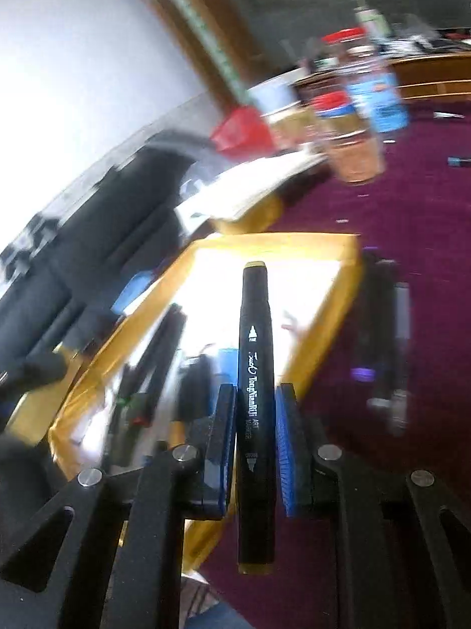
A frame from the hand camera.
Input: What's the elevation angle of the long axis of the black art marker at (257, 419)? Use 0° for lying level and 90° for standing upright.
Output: 9°
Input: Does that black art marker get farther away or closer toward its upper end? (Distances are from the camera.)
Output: farther away
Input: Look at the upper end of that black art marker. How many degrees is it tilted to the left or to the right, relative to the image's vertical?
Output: 0°
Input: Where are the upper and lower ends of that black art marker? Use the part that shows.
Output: (255, 262) and (258, 573)
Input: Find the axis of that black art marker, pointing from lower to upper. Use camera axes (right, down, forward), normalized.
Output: x=0.03, y=-0.82, z=0.57
